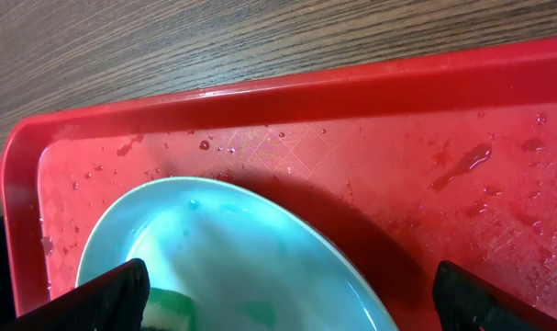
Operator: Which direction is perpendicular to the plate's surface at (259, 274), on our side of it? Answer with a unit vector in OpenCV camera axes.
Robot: [-0.44, 0.10, -0.89]
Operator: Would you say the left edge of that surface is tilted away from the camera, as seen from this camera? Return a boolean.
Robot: True
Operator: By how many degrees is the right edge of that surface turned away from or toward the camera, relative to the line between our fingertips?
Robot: 23 degrees toward.
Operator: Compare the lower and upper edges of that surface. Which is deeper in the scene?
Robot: Lower.
